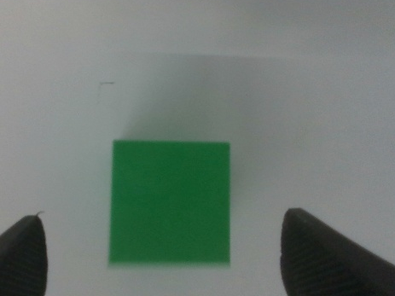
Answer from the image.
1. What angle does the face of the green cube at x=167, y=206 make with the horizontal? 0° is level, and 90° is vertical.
2 degrees
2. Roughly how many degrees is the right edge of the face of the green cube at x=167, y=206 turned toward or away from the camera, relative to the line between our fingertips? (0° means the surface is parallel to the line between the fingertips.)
away by 4 degrees
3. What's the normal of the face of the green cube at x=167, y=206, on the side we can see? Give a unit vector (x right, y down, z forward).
(0.17, -0.07, -0.98)
